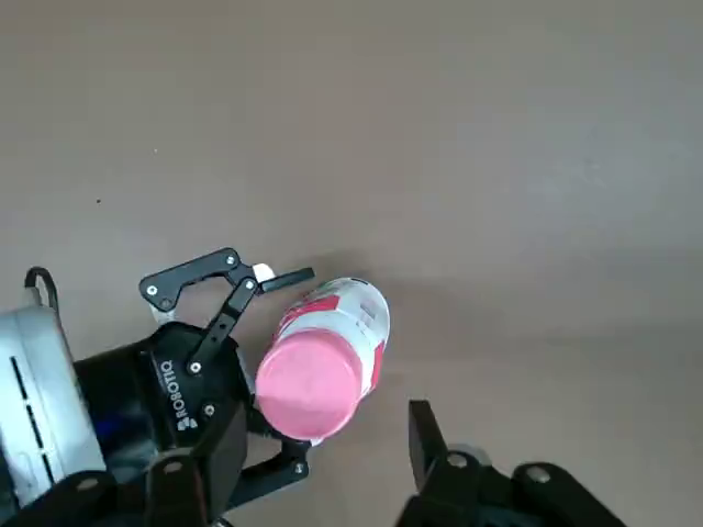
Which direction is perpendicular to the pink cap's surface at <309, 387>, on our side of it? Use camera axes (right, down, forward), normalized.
(-0.06, -0.10, -0.99)

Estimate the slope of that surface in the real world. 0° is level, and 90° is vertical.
7 deg

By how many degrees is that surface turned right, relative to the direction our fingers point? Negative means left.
-3

